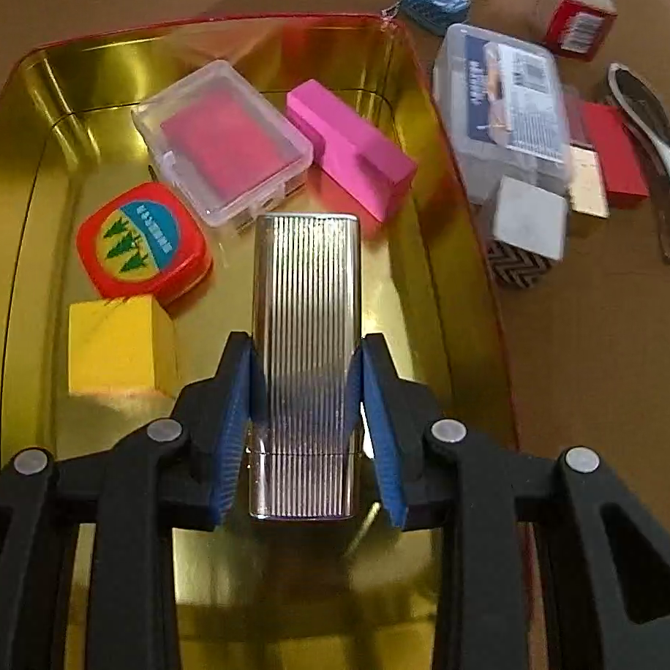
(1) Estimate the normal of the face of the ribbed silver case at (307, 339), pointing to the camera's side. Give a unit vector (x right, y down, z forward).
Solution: (0.10, 0.03, -0.99)
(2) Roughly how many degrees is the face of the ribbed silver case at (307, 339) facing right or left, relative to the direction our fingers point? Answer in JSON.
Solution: {"direction": "right", "degrees": 1}
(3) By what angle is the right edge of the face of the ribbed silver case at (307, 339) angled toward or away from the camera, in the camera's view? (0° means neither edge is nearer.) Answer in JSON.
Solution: {"direction": "away", "degrees": 2}
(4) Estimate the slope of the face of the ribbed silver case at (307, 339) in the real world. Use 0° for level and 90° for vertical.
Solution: 14 degrees
